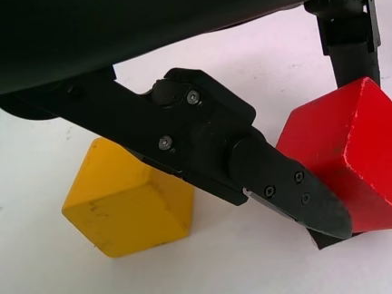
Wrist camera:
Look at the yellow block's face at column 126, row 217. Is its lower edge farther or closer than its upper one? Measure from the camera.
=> Farther
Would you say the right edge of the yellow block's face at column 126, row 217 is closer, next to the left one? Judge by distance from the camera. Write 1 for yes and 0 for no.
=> 1
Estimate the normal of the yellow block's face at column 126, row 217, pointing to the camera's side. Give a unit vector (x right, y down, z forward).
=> [-0.07, 0.67, -0.74]
